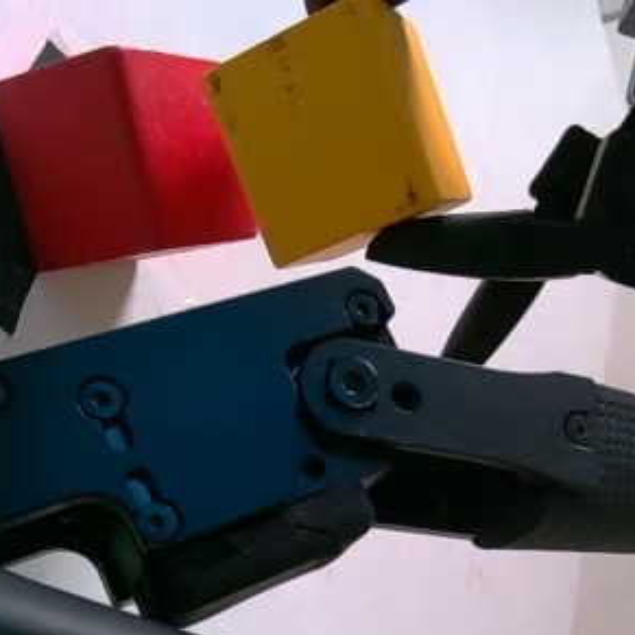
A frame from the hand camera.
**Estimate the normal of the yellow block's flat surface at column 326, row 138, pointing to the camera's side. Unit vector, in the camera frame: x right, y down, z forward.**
x=-0.35, y=0.14, z=-0.92

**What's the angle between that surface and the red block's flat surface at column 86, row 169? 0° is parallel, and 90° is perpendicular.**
11°

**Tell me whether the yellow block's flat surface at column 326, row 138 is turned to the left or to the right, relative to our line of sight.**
left

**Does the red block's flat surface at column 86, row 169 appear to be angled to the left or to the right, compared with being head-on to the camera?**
left

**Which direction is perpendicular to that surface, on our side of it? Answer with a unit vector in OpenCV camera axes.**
x=-0.51, y=0.20, z=-0.84

